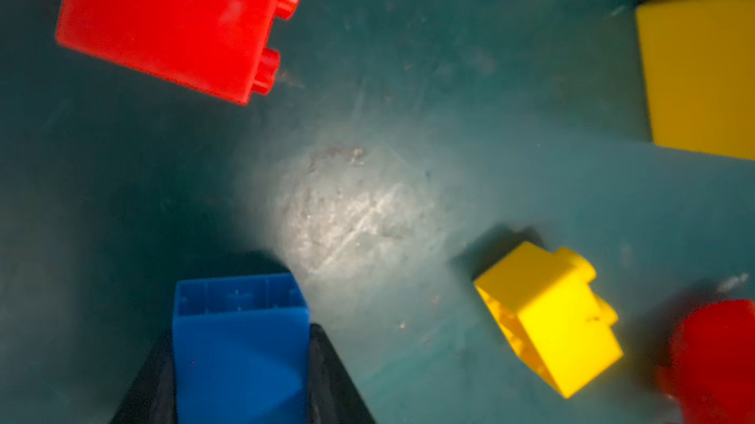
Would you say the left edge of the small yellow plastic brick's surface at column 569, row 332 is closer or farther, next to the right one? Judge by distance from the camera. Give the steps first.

Normal (right, down, forward): (0.42, 0.33, -0.85)
Result: Closer.

